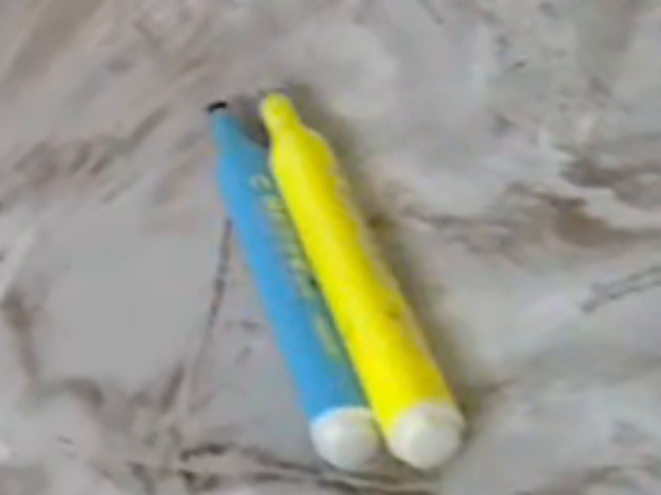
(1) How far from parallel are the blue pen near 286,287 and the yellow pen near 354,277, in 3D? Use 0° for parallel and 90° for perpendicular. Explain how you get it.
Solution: Ends: lower 360,474; upper 215,105
Axis, upper to lower (right, down, forward): (0.28, 0.63, -0.73)
Other ends: upper 269,94; lower 442,466
Other axis, lower to upper: (-0.29, -0.62, 0.73)
Result: 1 deg
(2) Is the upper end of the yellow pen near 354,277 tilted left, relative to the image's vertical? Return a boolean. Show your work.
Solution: Ends: upper 269,94; lower 442,466
Result: true
